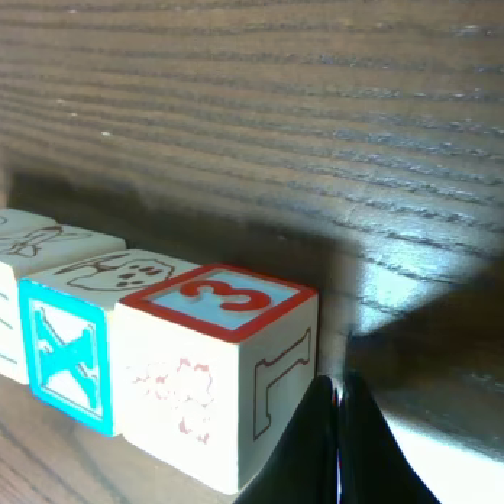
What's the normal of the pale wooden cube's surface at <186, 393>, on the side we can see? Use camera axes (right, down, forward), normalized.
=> (-0.58, 0.22, -0.78)
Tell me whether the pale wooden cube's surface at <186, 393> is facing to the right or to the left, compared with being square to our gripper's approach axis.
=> Left.
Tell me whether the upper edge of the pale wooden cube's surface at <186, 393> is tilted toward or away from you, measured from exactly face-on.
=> Toward.
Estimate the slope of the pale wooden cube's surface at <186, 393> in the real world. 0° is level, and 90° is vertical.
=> 2°.
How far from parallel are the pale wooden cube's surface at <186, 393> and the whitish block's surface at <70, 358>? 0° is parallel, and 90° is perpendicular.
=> 1°.
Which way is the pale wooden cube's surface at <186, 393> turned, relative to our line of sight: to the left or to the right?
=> Left.
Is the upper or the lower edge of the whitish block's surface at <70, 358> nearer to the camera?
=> Upper.
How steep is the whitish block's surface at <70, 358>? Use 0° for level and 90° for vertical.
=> 1°.
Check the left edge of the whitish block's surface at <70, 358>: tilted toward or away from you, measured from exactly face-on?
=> Away.
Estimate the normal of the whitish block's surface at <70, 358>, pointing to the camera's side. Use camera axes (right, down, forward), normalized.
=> (-0.60, 0.22, -0.77)
